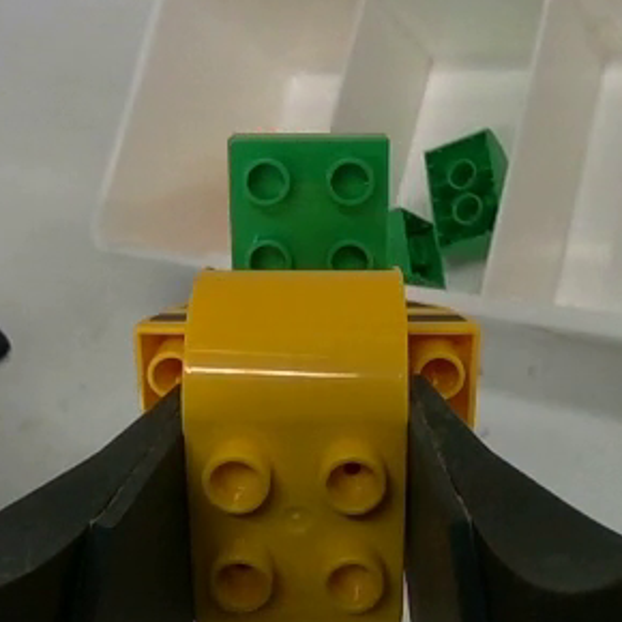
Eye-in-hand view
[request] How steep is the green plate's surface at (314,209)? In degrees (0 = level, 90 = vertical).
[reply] 37°
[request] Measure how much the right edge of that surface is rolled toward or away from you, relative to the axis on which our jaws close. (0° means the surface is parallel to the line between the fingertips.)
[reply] toward me by 2°
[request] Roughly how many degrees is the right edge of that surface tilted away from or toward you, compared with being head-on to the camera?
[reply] toward me by 4°
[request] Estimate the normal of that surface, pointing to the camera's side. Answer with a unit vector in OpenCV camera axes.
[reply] (-0.07, 0.08, -0.99)
